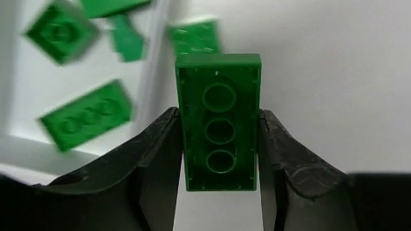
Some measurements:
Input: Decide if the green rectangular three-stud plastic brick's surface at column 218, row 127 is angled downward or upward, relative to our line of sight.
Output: downward
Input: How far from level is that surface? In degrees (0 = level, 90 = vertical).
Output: 13 degrees
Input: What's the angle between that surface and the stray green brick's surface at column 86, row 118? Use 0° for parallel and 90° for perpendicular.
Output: 14 degrees
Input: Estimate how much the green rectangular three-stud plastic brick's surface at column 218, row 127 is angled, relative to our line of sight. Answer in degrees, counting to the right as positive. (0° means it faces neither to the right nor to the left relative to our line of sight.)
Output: 0
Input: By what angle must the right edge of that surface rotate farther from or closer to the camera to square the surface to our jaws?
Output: turn it 3 degrees closer to the camera
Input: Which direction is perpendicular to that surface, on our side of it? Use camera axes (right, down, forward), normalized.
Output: (-0.03, 0.55, -0.84)
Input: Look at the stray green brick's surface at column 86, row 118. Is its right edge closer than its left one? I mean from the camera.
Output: yes
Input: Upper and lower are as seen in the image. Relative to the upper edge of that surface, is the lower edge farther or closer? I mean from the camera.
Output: farther
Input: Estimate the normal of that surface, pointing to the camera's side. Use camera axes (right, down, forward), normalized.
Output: (-0.09, 0.33, -0.94)
